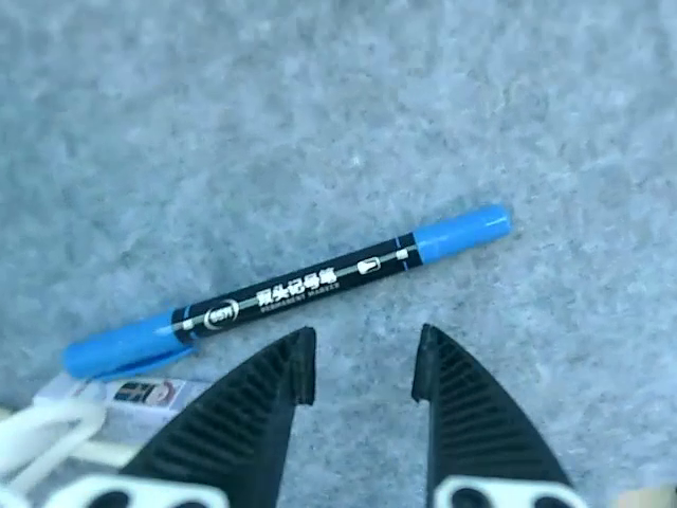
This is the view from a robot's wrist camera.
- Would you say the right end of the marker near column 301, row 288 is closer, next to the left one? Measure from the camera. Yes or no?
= Yes.
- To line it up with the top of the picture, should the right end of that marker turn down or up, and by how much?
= Turn it down by 19°.
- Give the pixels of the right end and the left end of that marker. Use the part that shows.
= column 509, row 214 and column 65, row 371
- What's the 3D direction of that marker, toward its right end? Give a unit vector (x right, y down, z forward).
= [0.92, -0.33, -0.20]
